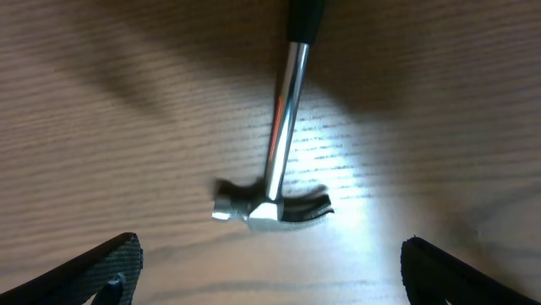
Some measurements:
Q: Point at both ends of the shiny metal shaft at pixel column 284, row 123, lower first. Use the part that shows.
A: column 269, row 199 and column 300, row 42
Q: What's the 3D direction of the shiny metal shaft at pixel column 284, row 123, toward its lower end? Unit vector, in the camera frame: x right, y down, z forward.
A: (-0.17, 0.90, 0.40)
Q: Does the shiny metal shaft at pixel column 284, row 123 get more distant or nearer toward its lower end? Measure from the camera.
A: more distant
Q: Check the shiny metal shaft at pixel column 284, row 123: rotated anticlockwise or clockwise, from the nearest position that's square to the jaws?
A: clockwise
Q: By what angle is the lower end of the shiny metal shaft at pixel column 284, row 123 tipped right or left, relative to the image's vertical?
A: left by 11°
